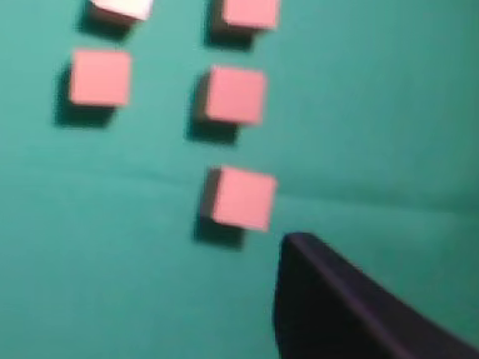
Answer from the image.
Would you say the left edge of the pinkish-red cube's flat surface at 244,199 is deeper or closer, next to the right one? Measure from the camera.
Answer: closer
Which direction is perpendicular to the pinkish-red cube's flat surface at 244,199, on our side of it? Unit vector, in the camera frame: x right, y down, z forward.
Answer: [0.33, 0.02, -0.94]
